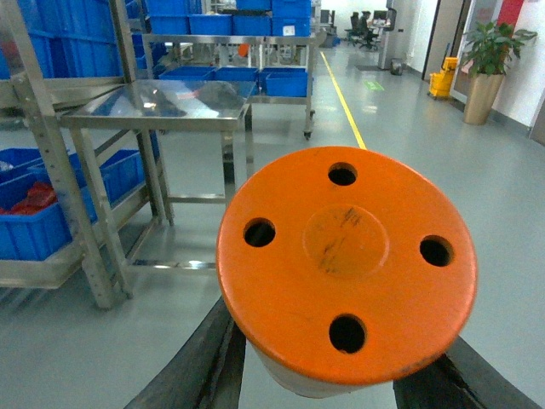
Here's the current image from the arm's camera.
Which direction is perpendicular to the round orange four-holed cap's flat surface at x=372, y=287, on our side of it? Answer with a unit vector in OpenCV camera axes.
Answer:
(-0.06, -0.10, -0.99)
